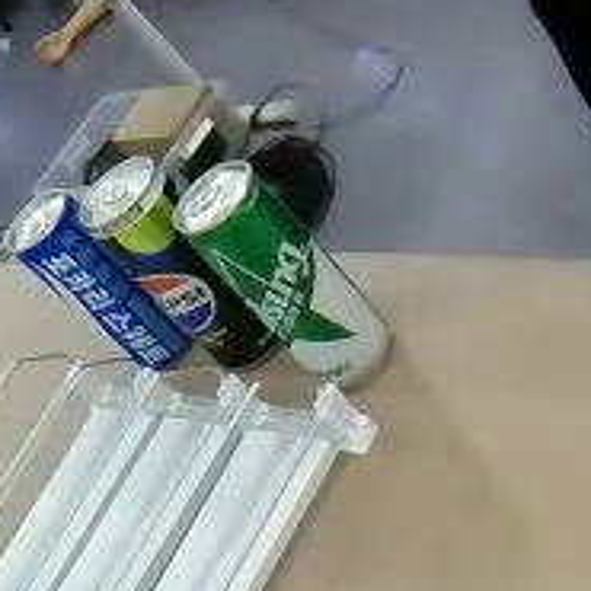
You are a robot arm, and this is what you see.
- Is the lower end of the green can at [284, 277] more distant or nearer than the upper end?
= more distant
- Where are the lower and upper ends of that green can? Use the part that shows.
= [370, 375] and [194, 182]
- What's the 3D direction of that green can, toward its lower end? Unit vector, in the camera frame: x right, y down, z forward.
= x=0.59, y=0.65, z=0.48
